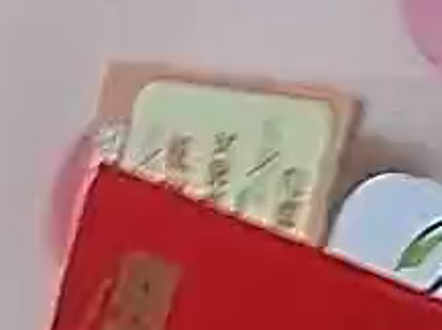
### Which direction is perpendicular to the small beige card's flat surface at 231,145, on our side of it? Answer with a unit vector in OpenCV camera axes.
x=-0.62, y=-0.39, z=-0.68

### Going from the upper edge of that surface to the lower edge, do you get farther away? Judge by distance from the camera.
Nope.

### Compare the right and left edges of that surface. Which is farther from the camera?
Left.

